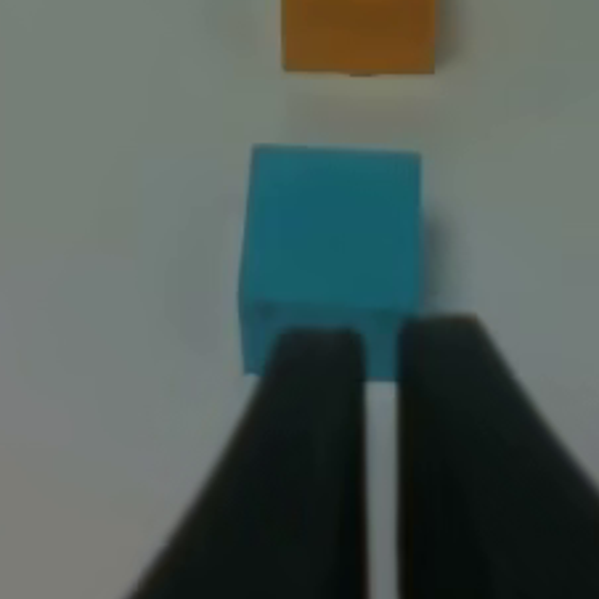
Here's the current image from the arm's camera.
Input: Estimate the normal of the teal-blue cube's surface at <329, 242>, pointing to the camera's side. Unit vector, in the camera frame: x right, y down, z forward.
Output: (0.01, -0.44, -0.90)
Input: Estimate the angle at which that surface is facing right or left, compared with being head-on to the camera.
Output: Right by 1 degree
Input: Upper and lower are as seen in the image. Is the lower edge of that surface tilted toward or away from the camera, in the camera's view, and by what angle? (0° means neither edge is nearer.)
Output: Toward by 28 degrees
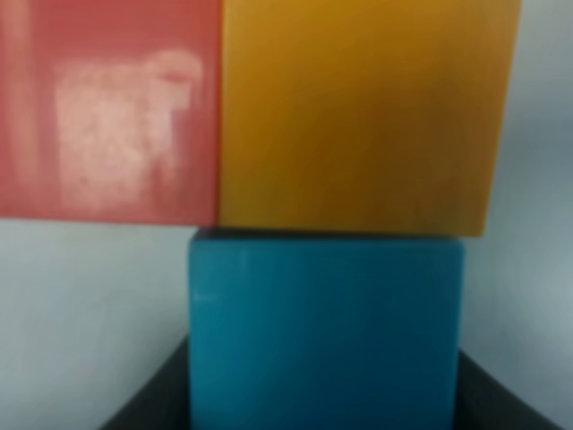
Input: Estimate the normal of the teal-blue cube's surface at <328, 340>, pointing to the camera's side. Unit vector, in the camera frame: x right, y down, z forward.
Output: (0.03, 0.21, -0.98)
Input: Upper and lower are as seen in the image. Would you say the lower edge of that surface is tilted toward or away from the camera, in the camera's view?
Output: Away
